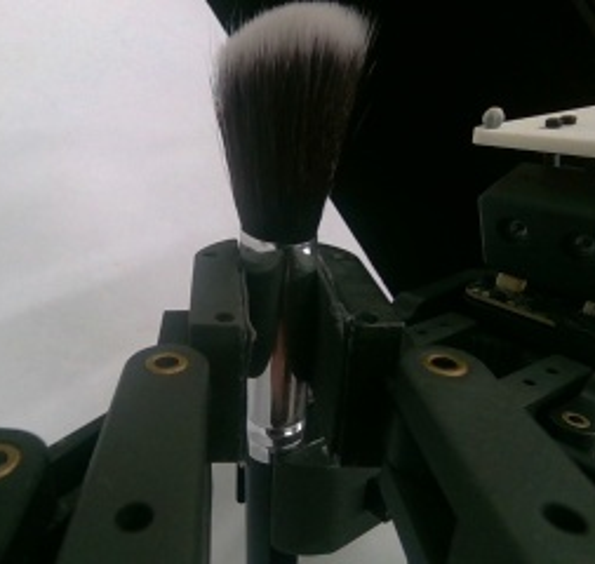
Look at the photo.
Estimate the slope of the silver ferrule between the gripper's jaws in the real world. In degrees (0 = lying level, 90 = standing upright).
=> 28 degrees
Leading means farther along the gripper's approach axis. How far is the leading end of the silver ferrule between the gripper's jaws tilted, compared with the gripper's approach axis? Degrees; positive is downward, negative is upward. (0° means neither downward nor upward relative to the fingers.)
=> -74
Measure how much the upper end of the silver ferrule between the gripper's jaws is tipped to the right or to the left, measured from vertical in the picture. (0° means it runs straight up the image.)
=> 1 degree right
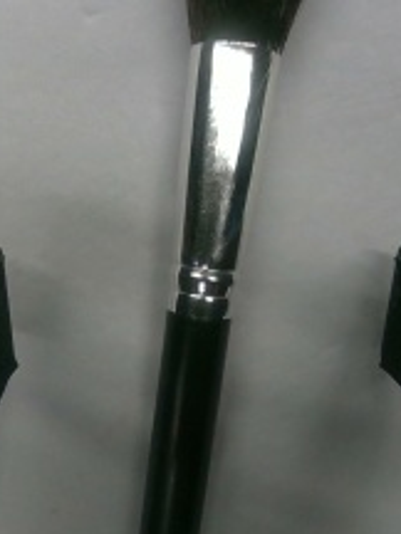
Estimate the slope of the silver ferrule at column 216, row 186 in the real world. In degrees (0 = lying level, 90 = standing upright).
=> 0 degrees
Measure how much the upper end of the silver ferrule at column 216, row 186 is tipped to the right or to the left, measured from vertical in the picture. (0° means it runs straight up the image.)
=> 6 degrees right
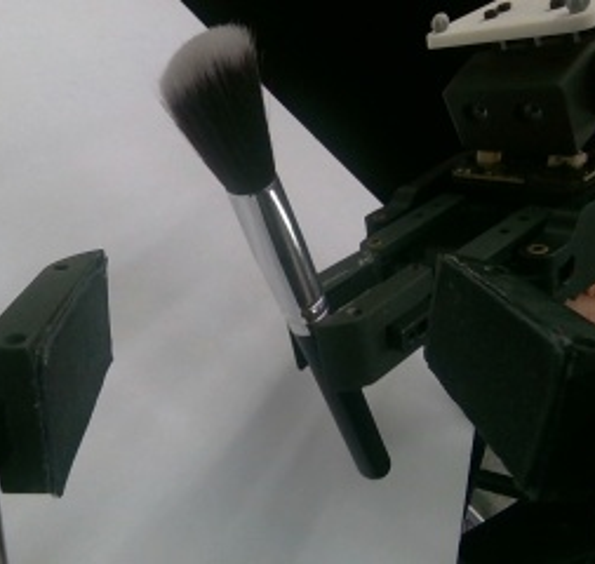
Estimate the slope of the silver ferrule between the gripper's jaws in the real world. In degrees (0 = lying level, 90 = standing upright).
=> 31 degrees
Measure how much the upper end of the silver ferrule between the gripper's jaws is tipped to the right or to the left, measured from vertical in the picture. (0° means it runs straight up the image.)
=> 24 degrees left
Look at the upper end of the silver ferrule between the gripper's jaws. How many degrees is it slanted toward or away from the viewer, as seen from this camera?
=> 31 degrees toward
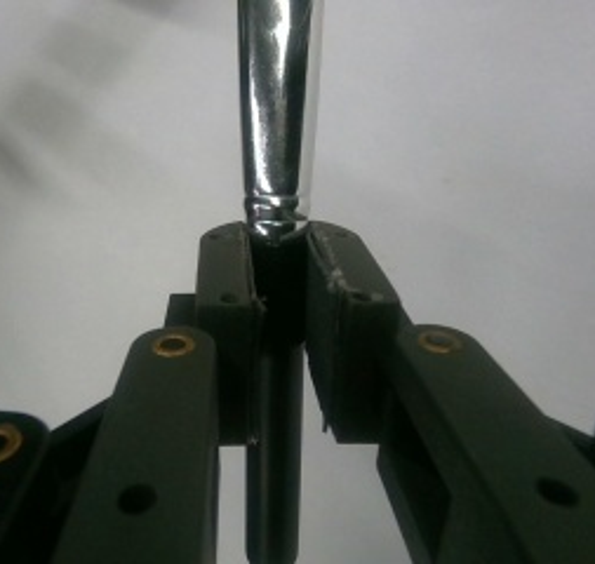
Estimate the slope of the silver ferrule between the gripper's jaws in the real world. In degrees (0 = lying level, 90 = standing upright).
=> 29 degrees
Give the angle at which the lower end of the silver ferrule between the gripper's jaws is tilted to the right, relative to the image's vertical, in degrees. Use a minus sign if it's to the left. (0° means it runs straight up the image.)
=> 0
